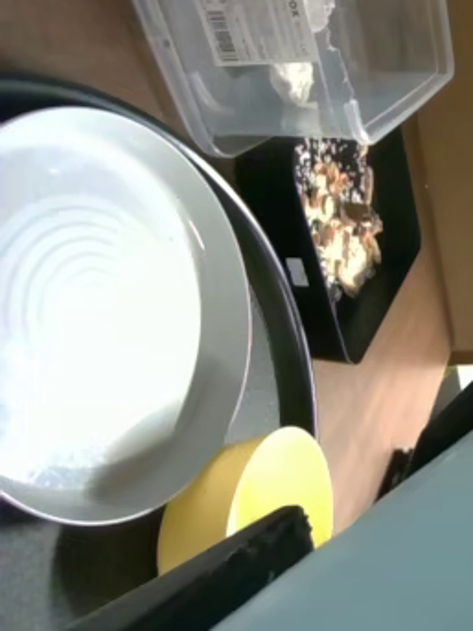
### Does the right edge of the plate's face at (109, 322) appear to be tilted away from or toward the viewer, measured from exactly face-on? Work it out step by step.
Normal (right, down, forward): (0.85, -0.03, -0.53)
Result: Away.

